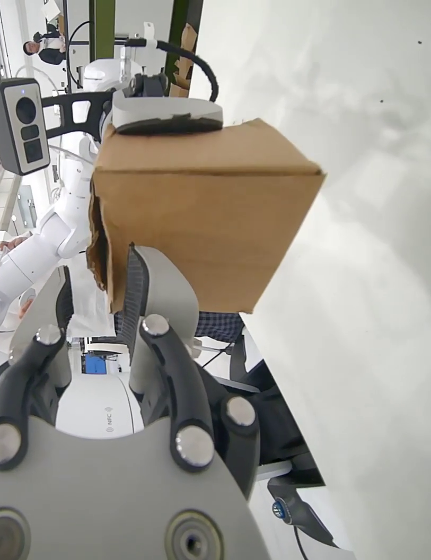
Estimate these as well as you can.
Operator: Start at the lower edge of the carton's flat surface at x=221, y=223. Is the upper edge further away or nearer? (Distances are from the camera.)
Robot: nearer
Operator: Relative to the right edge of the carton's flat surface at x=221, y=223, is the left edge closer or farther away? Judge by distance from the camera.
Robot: closer
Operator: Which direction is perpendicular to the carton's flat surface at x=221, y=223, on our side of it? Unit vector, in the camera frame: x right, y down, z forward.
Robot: [0.22, 0.69, -0.69]
